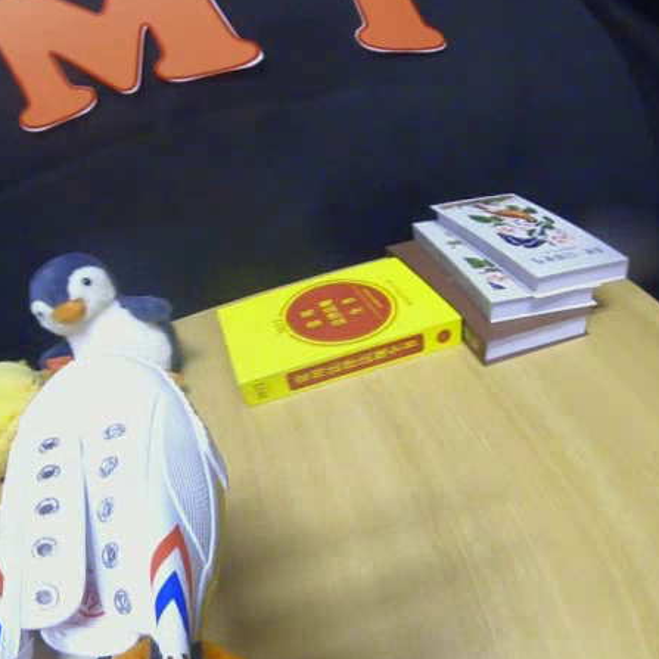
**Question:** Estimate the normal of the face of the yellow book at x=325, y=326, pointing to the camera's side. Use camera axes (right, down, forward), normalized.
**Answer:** [-0.15, -0.80, -0.58]

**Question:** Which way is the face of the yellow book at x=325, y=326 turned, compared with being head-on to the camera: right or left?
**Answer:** left

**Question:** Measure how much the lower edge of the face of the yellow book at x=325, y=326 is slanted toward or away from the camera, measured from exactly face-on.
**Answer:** toward by 54 deg

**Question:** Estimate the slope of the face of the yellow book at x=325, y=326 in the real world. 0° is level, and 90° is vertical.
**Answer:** 2 deg

